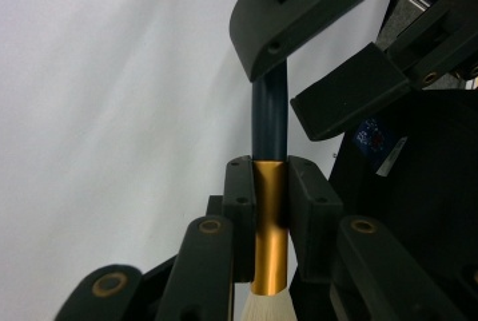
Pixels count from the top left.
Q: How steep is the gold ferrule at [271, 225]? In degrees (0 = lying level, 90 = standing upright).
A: 15 degrees
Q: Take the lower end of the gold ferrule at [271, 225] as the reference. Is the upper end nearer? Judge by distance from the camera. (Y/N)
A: Y
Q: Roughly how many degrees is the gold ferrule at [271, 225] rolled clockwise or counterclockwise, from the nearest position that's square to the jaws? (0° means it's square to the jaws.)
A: Counterclockwise by 2 degrees
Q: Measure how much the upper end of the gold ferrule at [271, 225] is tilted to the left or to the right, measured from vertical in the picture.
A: To the left by 1 degree
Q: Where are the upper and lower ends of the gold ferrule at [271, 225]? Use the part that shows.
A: [270, 161] and [273, 295]
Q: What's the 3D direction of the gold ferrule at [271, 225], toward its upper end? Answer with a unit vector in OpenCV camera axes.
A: [-0.04, -0.98, -0.19]
